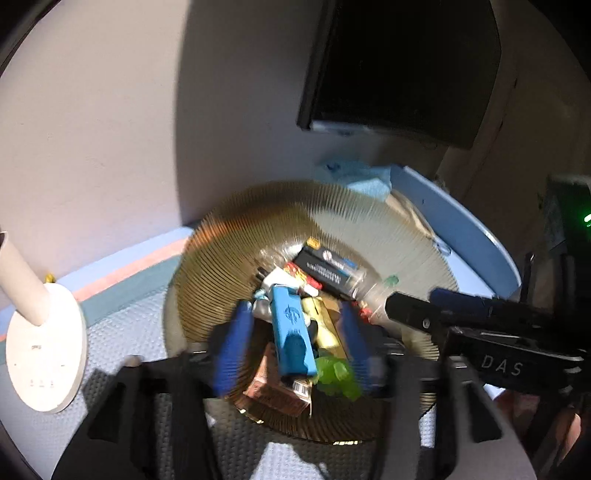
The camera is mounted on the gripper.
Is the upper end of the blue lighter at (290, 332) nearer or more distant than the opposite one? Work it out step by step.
Ends: upper (282, 283); lower (299, 379)
Axis, lower to upper (right, down, forward): [-0.16, -0.59, 0.79]
Result: more distant
